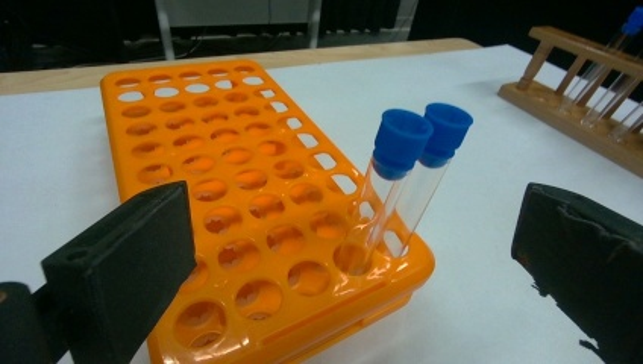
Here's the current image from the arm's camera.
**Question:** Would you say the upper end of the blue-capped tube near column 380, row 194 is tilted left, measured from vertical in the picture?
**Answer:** No.

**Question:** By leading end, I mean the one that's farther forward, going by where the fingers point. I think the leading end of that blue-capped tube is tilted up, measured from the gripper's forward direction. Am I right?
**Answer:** No.

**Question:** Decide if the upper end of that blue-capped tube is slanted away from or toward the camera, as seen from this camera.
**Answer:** Toward.

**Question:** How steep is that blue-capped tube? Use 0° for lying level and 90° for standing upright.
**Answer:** 86 degrees.

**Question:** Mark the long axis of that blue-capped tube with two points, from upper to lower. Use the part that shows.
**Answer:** column 409, row 112 and column 350, row 274

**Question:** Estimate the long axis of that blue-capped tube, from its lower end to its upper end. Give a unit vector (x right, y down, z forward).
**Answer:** (0.12, -0.70, -0.71)

